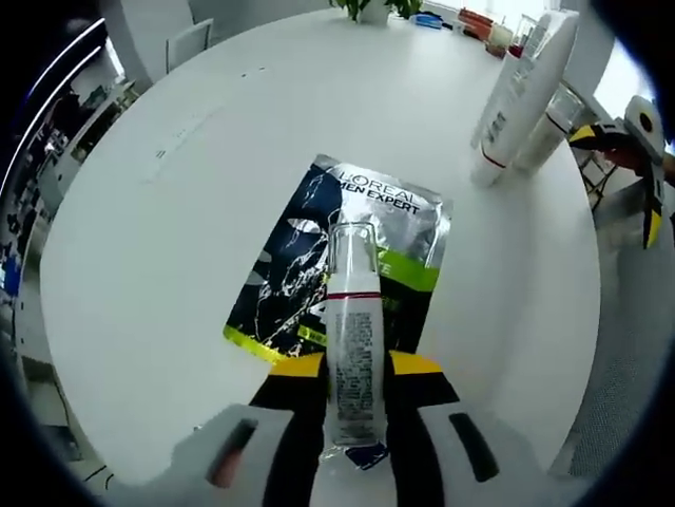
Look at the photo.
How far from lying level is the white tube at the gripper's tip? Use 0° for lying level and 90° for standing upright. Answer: 3 degrees.
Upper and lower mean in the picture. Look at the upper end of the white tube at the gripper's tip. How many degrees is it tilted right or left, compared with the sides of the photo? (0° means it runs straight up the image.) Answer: Left by 2 degrees.
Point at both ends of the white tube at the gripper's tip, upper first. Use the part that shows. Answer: 349,223 and 357,446
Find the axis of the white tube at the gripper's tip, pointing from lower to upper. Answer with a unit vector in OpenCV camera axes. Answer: [-0.03, -0.95, 0.30]
